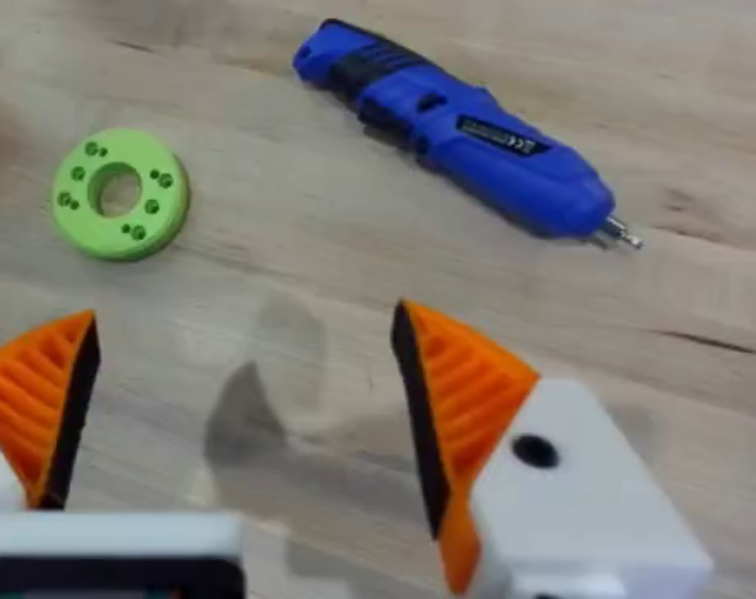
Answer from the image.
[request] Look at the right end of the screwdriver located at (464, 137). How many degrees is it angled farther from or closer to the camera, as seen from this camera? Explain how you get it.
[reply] Ends: right (640, 247); left (305, 38)
Axis, left to right (right, down, forward): x=0.80, y=0.60, z=-0.05
Result: closer to the camera by 6 deg
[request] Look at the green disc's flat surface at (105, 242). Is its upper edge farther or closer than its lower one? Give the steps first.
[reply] Normal (right, down, forward): x=0.08, y=-0.18, z=-0.98
Result: farther
